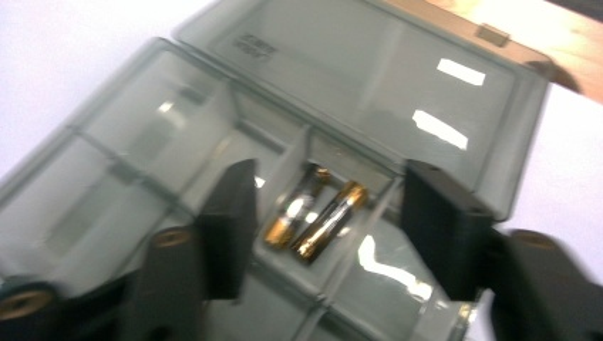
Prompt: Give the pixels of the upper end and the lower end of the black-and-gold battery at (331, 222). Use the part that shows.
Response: (361, 184) and (300, 260)

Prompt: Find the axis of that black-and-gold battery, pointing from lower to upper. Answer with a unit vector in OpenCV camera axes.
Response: x=0.64, y=-0.73, z=0.25

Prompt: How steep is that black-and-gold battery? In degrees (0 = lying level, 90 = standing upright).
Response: 0 deg

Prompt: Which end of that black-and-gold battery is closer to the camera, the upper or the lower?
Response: lower

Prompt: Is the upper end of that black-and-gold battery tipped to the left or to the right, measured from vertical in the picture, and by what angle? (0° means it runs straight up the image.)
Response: 39 deg right

